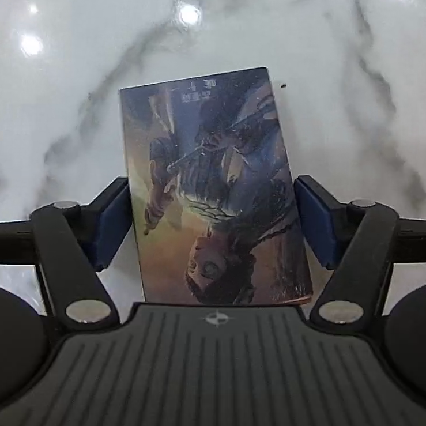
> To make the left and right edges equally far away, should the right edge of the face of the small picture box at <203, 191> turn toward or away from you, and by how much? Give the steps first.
Normal (right, down, forward): [-0.07, -0.10, -0.99]
Result: Turn it away from me by 5 deg.
